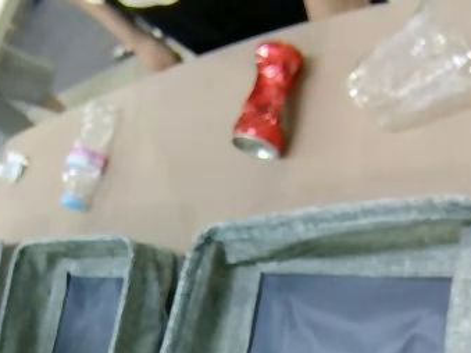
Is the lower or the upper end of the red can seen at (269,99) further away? Upper.
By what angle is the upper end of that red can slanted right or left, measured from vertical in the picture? 16° right.
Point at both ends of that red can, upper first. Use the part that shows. (284,43) and (253,155)
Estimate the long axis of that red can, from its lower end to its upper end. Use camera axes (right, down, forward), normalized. (0.28, -0.93, 0.24)
